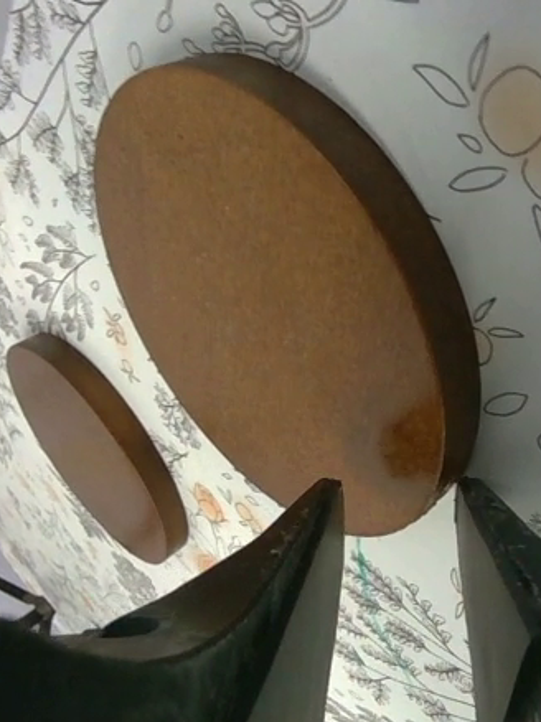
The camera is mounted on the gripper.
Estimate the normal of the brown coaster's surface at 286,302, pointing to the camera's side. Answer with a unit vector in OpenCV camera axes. [-0.75, 0.46, -0.48]
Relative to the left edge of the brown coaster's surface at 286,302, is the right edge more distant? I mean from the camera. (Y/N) N
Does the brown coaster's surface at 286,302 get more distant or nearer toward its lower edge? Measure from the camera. more distant
